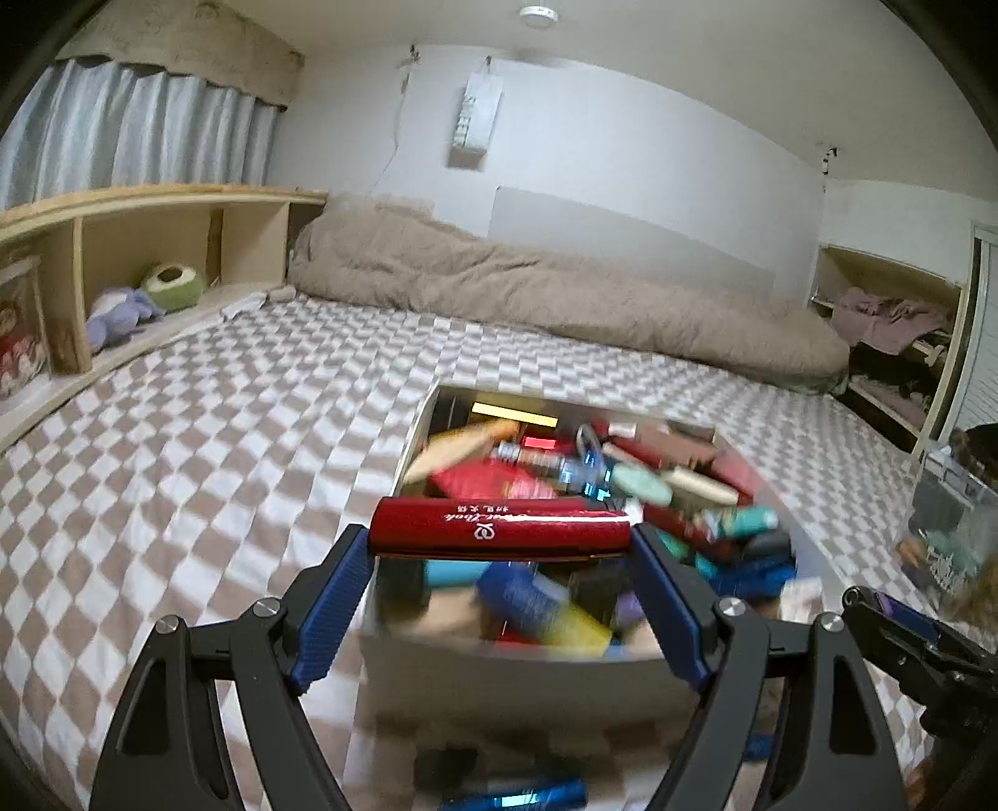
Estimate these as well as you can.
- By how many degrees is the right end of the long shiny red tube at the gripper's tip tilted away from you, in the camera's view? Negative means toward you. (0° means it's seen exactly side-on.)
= -2
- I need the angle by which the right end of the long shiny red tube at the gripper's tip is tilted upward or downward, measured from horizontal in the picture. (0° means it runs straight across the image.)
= 0°.
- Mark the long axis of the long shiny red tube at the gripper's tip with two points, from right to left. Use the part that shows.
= (629, 528) and (368, 529)
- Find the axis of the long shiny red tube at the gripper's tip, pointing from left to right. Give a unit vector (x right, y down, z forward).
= [1.00, -0.01, -0.03]
